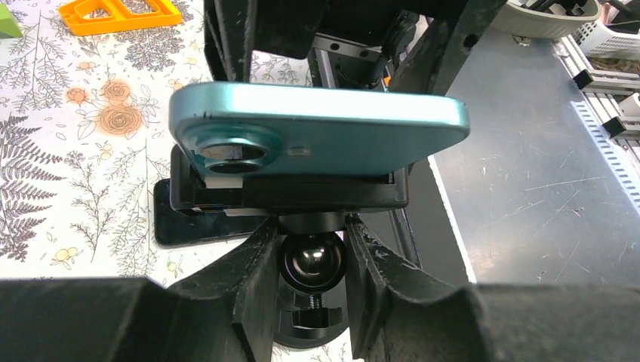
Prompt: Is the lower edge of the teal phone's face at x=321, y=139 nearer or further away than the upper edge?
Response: Further away.

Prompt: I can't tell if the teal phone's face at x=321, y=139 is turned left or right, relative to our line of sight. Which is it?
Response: Right.

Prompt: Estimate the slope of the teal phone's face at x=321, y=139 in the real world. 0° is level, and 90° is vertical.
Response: 80 degrees.

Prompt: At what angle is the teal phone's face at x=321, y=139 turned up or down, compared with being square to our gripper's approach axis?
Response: Down by 25 degrees.

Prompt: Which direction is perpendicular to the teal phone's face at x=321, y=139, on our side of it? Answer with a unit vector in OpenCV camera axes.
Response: x=0.08, y=0.96, z=-0.27

